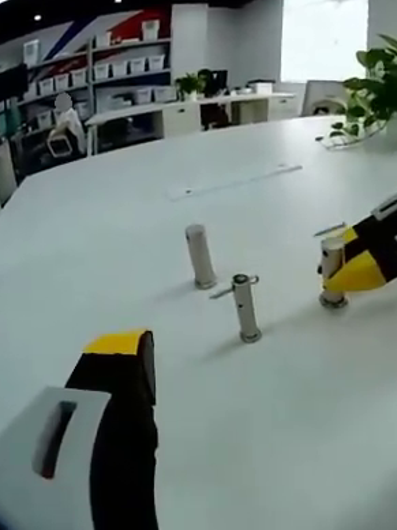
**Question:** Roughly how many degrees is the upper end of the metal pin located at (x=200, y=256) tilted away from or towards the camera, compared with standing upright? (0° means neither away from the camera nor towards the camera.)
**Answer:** 1° away

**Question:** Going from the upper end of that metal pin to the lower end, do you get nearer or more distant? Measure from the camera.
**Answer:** more distant

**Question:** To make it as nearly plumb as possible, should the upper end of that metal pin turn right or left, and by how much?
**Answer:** turn it 1° right

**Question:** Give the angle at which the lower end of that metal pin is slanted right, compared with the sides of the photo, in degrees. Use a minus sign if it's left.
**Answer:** 13

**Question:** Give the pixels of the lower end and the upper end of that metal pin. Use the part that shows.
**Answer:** (x=207, y=288) and (x=193, y=224)

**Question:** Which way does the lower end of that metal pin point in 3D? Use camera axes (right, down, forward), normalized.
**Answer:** [0.19, 0.81, 0.56]

